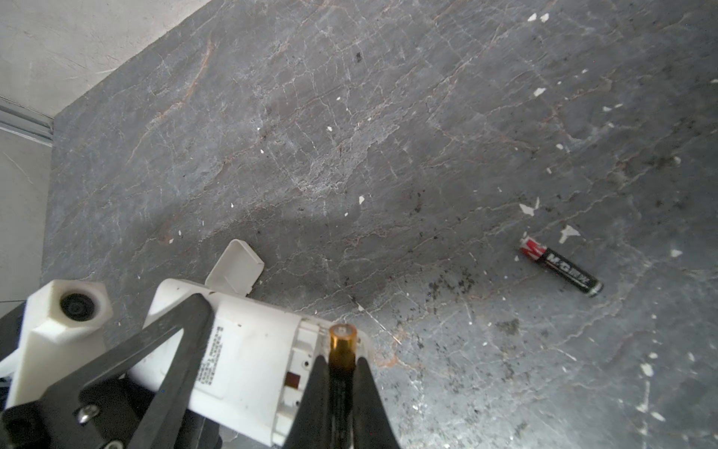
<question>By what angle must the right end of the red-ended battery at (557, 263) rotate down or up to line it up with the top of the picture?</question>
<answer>Turn it 32° up.</answer>
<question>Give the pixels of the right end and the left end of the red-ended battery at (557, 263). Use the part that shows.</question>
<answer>(600, 290) and (521, 240)</answer>
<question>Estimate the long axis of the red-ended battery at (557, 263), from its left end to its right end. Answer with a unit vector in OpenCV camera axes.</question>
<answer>[0.75, 0.56, -0.34]</answer>
